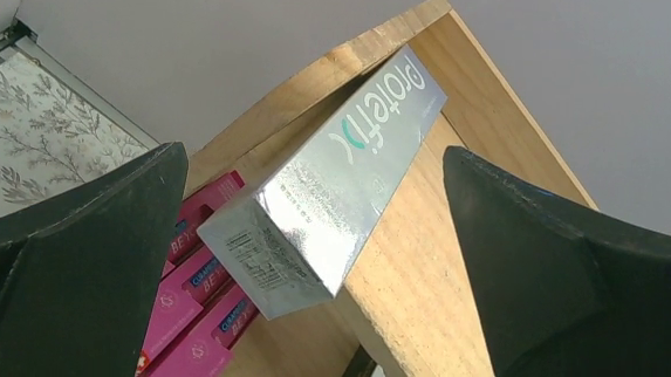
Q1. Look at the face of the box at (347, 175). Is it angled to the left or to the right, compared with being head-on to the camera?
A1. to the right

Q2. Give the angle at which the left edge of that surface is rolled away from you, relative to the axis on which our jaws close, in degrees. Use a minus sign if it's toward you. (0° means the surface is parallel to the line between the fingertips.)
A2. -41

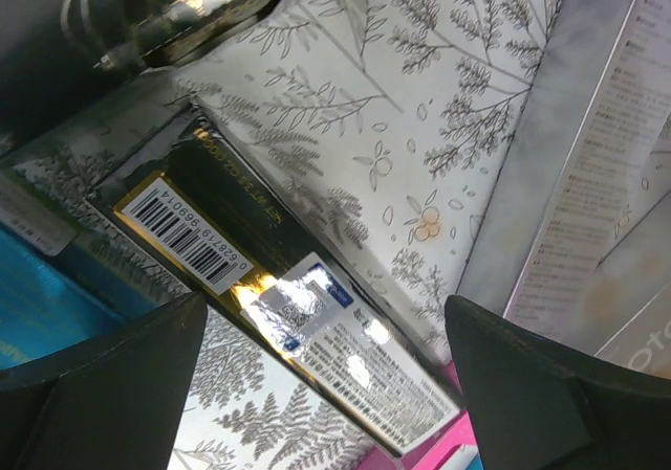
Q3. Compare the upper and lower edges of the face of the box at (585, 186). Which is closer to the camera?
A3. the upper edge

